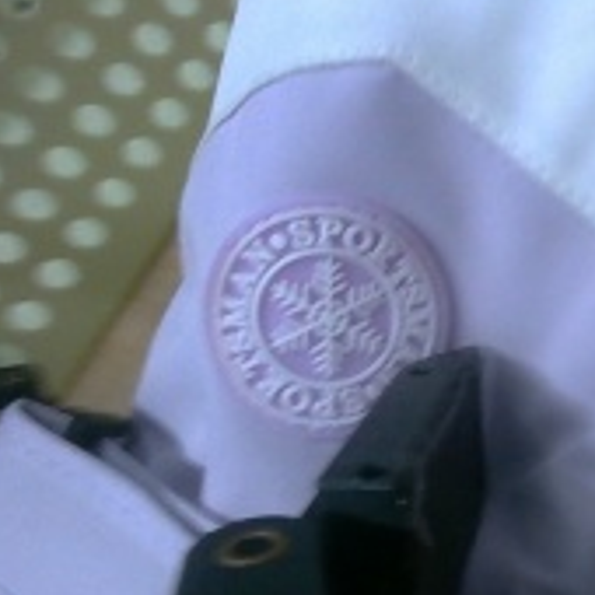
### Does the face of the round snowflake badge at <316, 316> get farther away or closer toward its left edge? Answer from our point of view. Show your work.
Normal (right, down, forward): x=-0.42, y=-0.01, z=-0.91
Result: farther away

